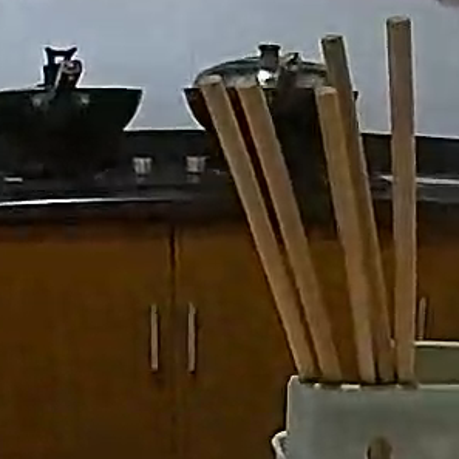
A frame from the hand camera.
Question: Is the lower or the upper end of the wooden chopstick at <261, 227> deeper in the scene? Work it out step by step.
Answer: Ends: lower <309, 378>; upper <209, 77>
Axis, upper to lower (right, down, forward): (0.28, 0.82, 0.49)
Result: Lower

